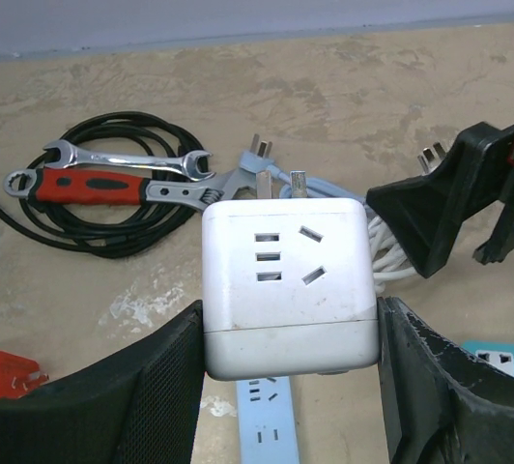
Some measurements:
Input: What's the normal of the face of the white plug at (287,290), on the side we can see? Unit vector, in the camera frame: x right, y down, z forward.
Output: [-0.01, -0.25, -0.97]
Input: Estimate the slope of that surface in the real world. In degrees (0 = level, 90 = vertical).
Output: 13°
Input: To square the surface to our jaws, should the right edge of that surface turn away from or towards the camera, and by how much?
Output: turn it 7° towards the camera
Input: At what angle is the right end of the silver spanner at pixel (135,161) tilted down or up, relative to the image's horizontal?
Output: 5° down
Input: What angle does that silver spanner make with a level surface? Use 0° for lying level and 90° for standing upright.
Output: 4°
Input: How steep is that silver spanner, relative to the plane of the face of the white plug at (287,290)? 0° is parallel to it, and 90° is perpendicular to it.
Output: 1°
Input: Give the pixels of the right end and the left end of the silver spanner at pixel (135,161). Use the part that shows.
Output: (214,168) and (43,153)
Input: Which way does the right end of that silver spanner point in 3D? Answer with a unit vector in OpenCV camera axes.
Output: [1.00, 0.07, -0.04]
